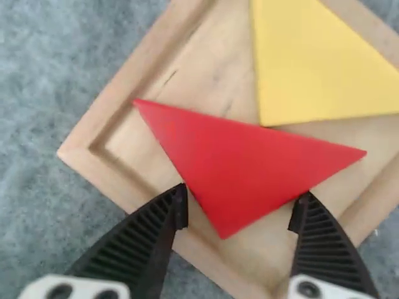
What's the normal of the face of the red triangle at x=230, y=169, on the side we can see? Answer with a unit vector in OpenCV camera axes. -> x=-0.14, y=0.11, z=-0.98
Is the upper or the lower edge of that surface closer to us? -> The upper edge
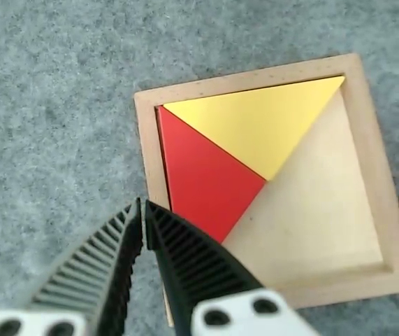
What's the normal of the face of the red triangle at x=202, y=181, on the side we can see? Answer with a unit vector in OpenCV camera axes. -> x=0.02, y=-0.14, z=-0.99
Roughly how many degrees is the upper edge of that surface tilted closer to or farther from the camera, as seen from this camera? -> 6° farther from the camera
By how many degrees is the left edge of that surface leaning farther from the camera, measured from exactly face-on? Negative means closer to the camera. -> -2
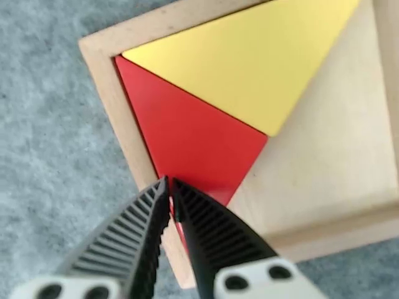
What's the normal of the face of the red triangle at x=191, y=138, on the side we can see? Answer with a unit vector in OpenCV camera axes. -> x=-0.02, y=0.28, z=-0.96
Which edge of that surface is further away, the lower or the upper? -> The lower edge
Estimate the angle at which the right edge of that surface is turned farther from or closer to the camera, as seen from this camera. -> 3° closer to the camera
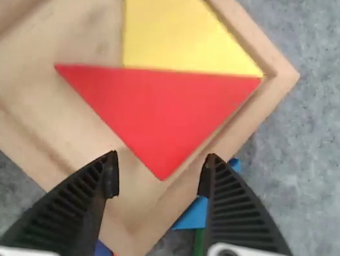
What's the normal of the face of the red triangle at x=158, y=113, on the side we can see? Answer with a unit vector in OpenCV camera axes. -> x=0.32, y=0.06, z=-0.95
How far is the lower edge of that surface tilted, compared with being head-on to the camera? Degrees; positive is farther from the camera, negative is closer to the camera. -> 1
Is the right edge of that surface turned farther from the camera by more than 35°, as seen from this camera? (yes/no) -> No
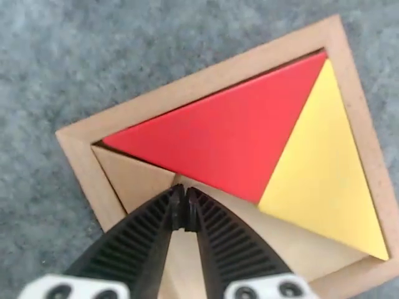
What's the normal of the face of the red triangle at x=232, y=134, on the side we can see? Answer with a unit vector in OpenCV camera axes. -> x=0.08, y=0.15, z=-0.99
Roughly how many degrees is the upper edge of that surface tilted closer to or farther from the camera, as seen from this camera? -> 5° closer to the camera
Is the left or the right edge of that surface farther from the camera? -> The right edge
